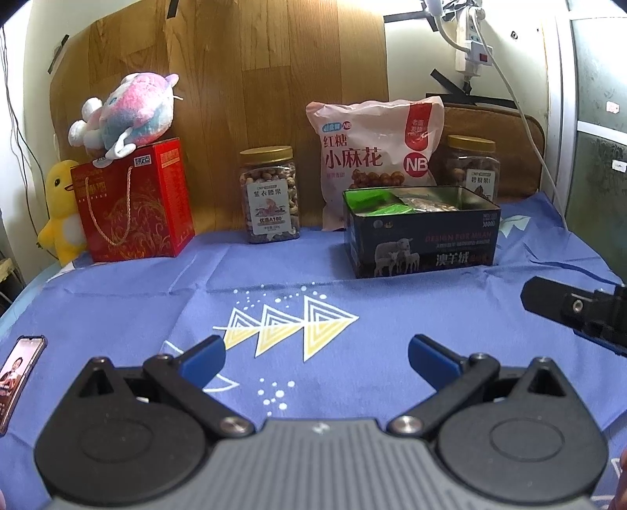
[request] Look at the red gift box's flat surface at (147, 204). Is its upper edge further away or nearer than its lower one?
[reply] Nearer
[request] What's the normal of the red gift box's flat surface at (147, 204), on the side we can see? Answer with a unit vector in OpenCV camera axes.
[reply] (0.04, 0.46, -0.89)
